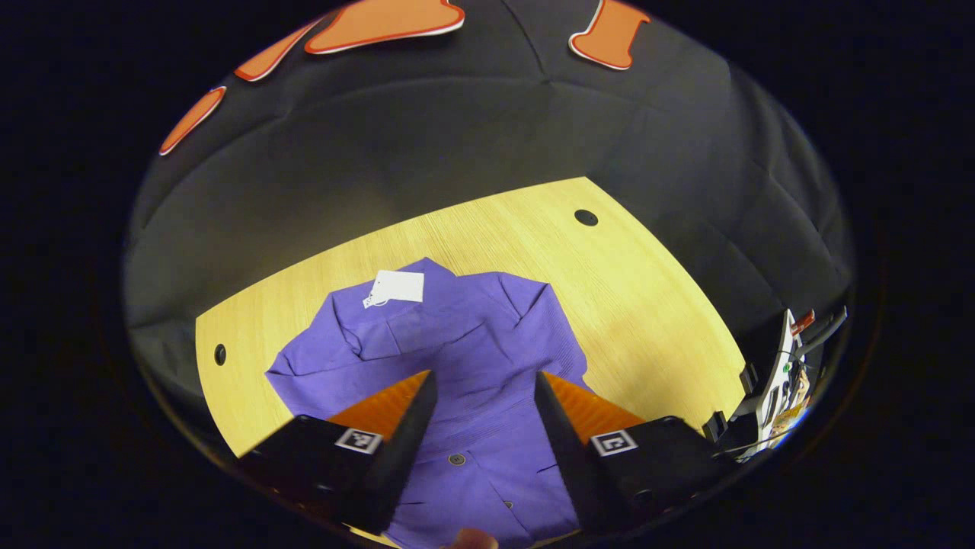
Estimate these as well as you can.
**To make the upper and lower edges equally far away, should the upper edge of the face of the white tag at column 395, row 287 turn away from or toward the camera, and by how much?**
Turn it toward the camera by 29 deg.

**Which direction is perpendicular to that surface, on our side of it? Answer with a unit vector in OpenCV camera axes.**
[0.04, -0.51, -0.86]

